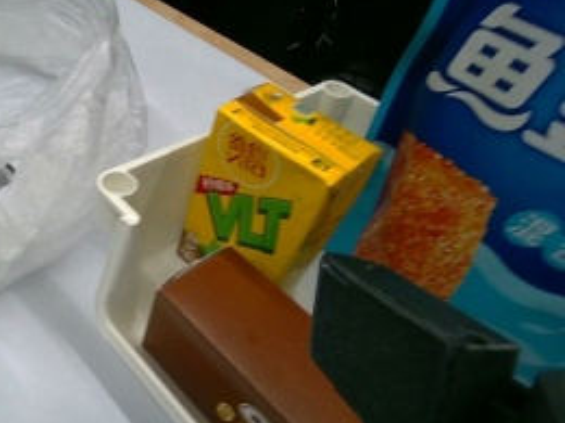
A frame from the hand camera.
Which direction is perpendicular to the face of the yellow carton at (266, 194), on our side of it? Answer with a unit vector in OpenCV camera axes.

(-0.55, 0.43, -0.71)

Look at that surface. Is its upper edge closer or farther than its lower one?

Closer

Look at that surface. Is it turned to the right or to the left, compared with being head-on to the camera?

To the left

